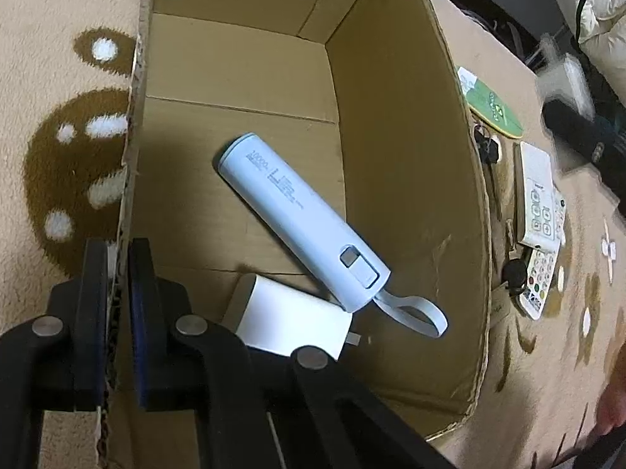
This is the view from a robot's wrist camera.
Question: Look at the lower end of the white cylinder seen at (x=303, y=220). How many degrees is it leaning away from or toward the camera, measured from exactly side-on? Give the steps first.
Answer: Ends: lower (x=374, y=297); upper (x=228, y=146)
Axis, upper to lower (right, down, forward): [0.71, 0.71, -0.04]
Result: 5° toward the camera

